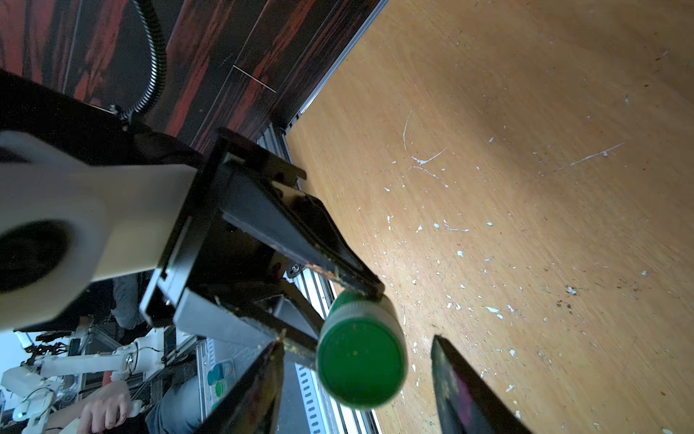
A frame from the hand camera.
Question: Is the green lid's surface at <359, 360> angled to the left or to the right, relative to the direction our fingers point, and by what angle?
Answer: 5° left

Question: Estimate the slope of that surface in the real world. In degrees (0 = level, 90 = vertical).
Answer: 34°

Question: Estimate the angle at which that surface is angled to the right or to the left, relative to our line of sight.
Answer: 4° left

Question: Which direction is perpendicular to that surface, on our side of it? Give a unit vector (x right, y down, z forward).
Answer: [-0.11, 0.00, -0.99]

